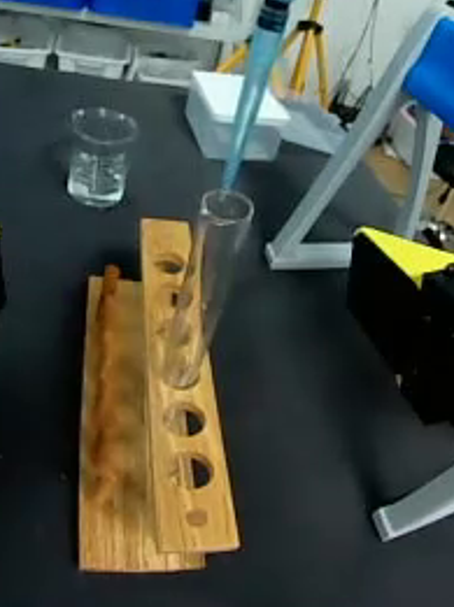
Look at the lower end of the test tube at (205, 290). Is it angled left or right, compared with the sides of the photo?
Left
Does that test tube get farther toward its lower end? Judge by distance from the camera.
Yes
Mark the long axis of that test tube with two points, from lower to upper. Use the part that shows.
(171, 386) and (236, 192)
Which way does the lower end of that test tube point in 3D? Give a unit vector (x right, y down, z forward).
x=-0.23, y=0.62, z=0.75
